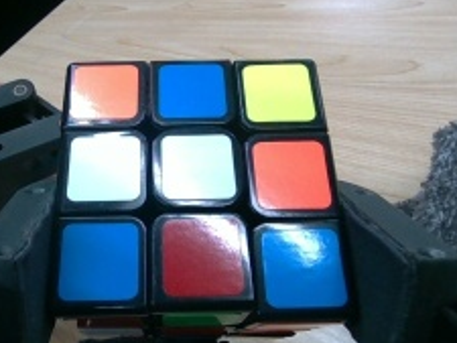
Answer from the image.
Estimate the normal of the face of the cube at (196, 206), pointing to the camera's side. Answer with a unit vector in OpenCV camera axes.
x=0.19, y=-0.40, z=-0.90
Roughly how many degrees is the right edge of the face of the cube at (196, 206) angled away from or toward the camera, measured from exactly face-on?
away from the camera by 8°
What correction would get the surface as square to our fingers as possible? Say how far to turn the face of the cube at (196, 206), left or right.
turn it left by 2°
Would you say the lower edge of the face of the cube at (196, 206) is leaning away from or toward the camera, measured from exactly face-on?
toward the camera
